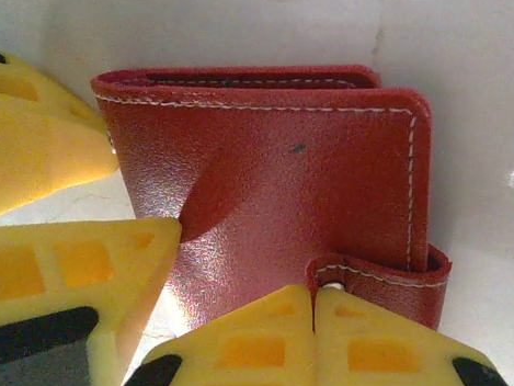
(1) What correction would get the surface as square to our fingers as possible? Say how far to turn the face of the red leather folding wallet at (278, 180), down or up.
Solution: Turn it up by 1 degree
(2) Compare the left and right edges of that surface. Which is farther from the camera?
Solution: Left
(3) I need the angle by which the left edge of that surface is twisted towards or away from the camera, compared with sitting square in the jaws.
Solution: Away by 20 degrees
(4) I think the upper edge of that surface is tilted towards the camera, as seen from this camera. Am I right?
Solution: Yes
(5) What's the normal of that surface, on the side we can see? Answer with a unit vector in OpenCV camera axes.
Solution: x=-0.45, y=0.51, z=-0.73
